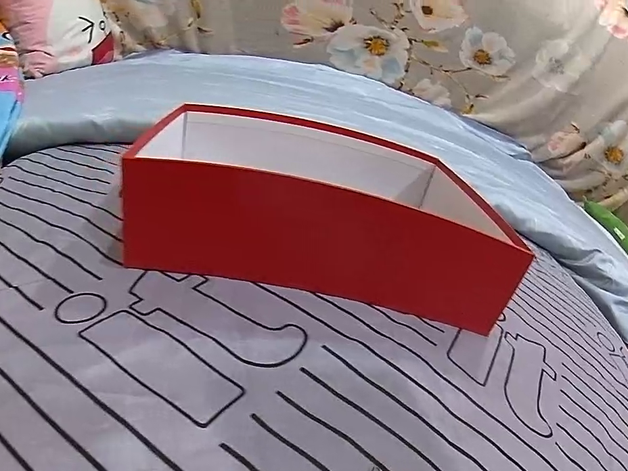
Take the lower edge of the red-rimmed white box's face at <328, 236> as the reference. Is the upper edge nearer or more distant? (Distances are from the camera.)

nearer

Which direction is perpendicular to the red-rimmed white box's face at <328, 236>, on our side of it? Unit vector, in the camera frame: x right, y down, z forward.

x=0.07, y=0.47, z=-0.88

